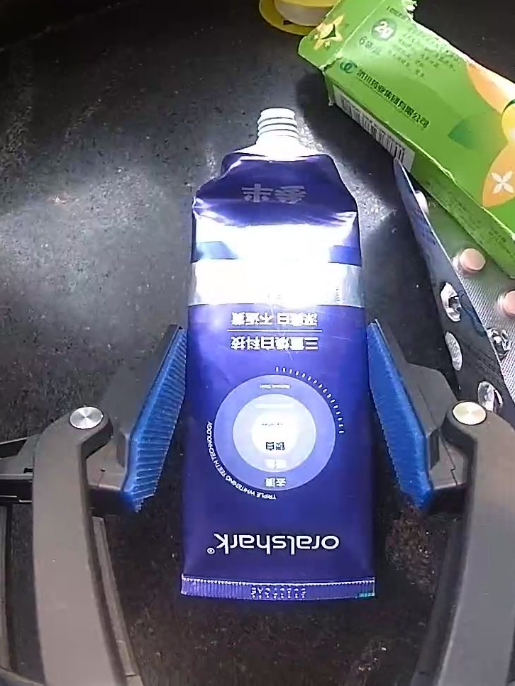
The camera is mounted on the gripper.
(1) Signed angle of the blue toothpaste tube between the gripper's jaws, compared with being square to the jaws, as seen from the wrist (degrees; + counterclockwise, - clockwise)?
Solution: -1
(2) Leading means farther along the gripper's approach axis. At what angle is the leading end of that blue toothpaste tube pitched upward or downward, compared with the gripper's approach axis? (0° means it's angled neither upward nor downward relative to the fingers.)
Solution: 51 degrees up
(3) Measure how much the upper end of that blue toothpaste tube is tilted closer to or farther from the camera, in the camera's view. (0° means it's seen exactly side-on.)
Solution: 9 degrees farther
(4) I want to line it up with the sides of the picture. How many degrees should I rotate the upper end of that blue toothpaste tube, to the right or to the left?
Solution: Turn it 1 degree left
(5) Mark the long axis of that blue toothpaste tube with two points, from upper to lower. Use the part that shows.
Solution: column 279, row 109 and column 275, row 600
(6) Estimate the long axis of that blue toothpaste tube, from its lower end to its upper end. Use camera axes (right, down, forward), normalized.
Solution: (0.02, -0.99, 0.14)
